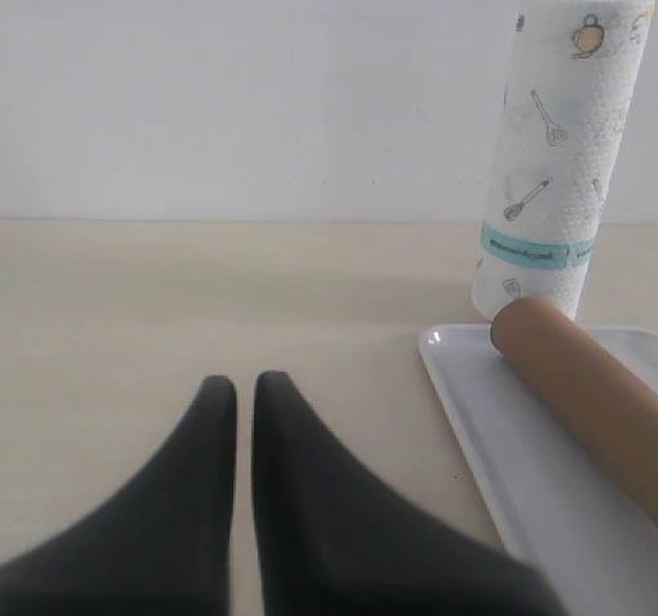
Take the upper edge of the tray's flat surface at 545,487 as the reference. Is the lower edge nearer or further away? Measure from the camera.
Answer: nearer
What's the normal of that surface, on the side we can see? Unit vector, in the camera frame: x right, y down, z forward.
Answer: [0.07, -0.86, -0.51]
